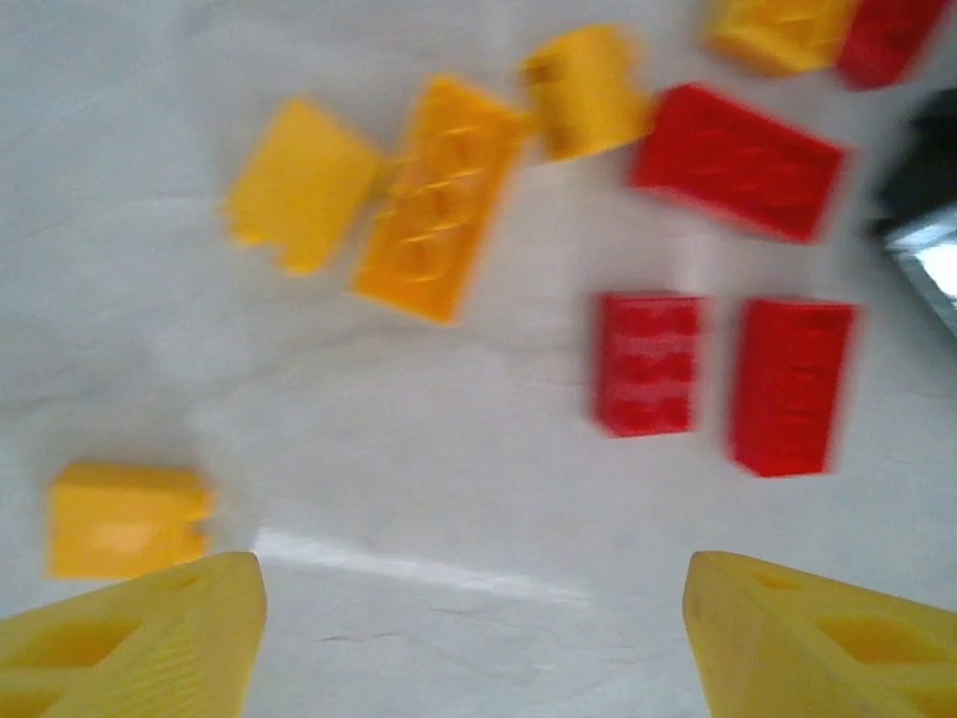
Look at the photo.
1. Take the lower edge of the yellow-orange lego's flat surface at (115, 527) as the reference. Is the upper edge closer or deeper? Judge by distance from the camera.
Closer
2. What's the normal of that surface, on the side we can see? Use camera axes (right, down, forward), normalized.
[0.26, 0.24, -0.93]
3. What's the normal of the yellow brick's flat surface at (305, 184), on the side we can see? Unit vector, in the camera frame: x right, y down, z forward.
[0.17, 0.22, -0.96]
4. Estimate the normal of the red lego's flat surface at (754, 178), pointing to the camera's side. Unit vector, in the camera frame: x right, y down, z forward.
[0.23, 0.24, -0.94]
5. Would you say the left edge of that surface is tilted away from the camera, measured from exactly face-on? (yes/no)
No
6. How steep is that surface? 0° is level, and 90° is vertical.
0°
